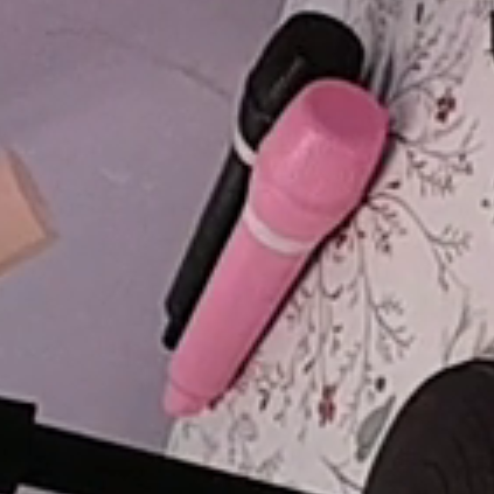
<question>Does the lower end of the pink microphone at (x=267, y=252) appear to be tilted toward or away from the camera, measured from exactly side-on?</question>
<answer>away</answer>
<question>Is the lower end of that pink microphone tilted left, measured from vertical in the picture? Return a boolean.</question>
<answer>true</answer>
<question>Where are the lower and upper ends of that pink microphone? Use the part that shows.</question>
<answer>(x=175, y=418) and (x=361, y=87)</answer>
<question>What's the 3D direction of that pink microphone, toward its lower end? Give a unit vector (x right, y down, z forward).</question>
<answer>x=-0.30, y=0.57, z=0.76</answer>
